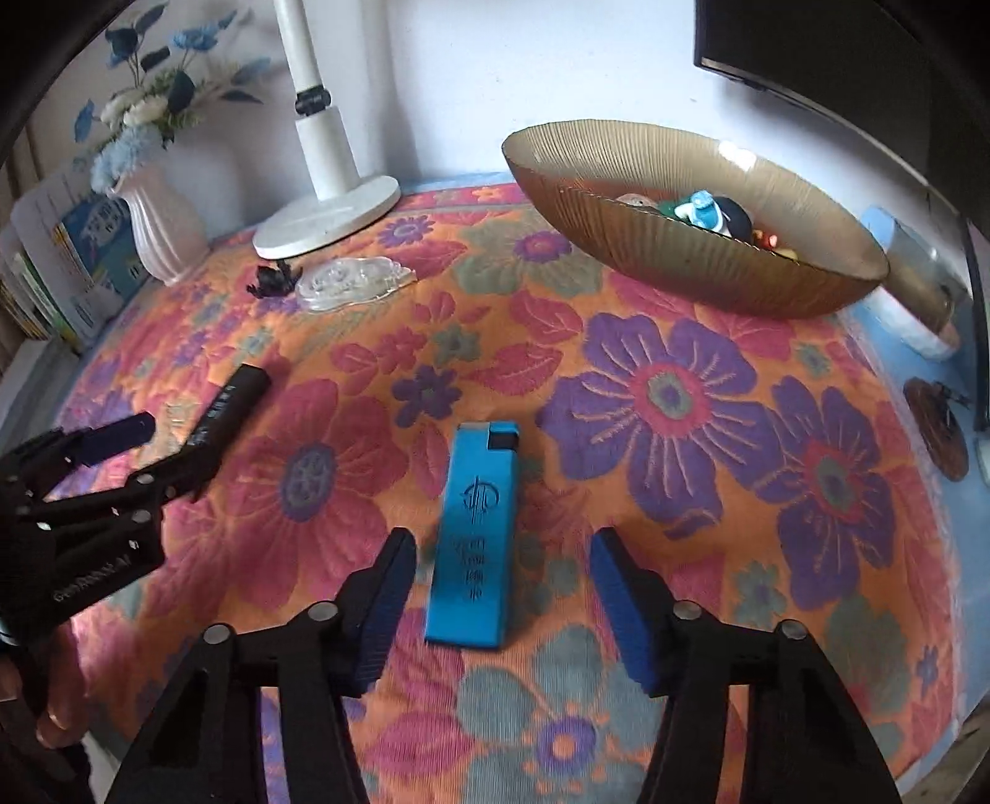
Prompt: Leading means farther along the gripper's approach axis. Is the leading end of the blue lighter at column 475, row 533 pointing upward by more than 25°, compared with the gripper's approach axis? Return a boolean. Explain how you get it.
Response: Ends: upper column 489, row 418; lower column 463, row 648
Axis, lower to upper (right, down, forward): [0.09, -0.77, 0.63]
Fingers: [0.01, -0.16, 0.99]
Result: true

